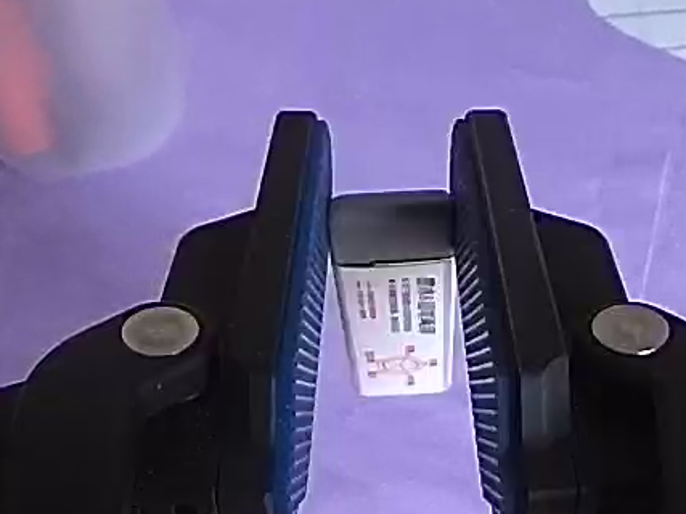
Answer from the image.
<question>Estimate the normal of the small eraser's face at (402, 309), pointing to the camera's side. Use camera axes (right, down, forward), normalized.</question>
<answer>(0.00, 0.60, -0.80)</answer>
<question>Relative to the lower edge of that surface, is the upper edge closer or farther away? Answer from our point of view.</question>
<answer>closer</answer>
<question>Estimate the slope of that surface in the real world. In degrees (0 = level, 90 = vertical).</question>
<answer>55°</answer>
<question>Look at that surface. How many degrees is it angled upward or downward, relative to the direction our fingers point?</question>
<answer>0°</answer>
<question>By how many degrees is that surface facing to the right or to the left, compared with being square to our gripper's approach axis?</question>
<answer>right by 2°</answer>
